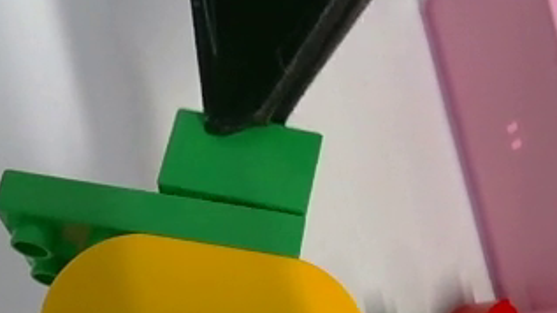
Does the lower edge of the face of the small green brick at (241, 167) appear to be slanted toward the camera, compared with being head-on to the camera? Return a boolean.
True

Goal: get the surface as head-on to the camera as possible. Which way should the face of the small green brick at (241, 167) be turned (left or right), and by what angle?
Turn it left by 1 degree

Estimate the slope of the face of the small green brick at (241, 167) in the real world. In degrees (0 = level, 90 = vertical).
16 degrees

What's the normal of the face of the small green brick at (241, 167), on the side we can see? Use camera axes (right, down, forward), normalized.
[0.06, -0.44, -0.89]

